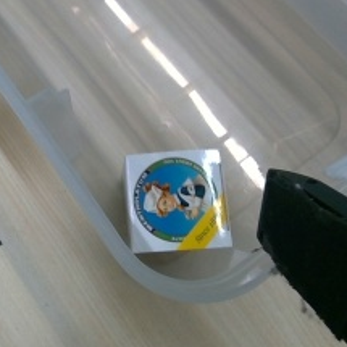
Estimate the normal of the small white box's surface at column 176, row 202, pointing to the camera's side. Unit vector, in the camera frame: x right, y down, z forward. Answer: [0.14, -0.20, -0.97]
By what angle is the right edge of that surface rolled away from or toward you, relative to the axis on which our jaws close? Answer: toward by 5°
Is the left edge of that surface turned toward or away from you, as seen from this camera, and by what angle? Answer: toward by 9°
